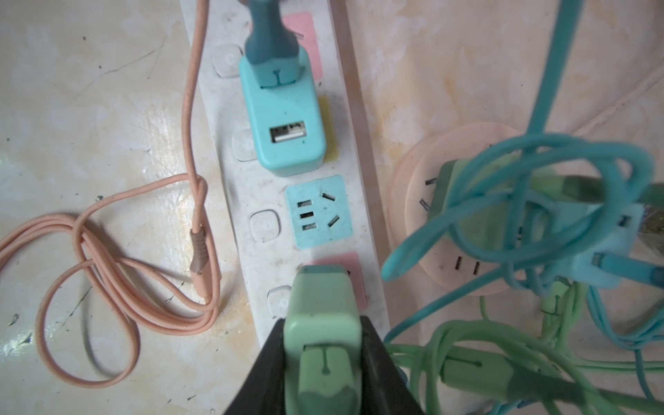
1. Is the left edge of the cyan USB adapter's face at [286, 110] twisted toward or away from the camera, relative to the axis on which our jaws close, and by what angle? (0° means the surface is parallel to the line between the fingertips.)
toward by 3°
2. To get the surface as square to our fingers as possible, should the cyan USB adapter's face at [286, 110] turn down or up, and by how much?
turn it down by 22°
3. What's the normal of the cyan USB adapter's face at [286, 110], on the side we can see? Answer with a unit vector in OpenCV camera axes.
[0.10, 0.12, -0.99]
